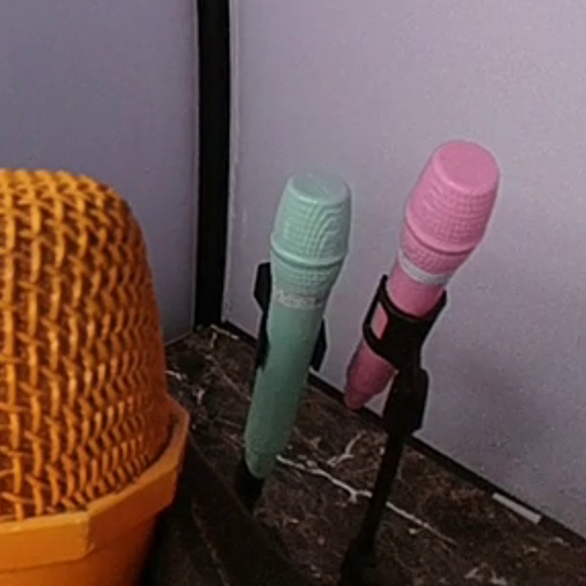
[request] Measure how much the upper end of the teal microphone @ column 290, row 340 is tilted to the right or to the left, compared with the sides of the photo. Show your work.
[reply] Ends: upper column 321, row 171; lower column 245, row 506
Result: right by 13°
